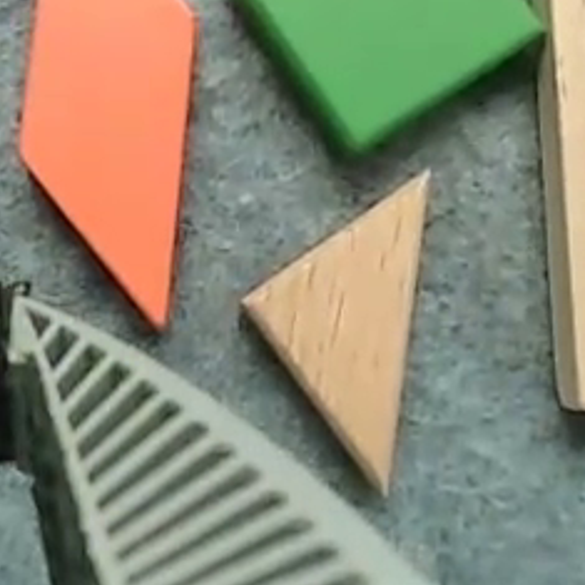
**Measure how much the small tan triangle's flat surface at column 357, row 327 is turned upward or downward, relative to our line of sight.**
0 degrees

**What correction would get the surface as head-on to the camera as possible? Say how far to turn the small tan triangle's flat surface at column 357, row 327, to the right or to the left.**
turn it 10 degrees left

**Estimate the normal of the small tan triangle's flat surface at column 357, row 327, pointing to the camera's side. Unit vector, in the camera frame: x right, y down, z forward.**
[0.13, -0.03, -0.99]

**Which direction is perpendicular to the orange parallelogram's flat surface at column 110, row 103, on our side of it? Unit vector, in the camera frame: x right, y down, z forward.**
[0.11, -0.03, -0.99]

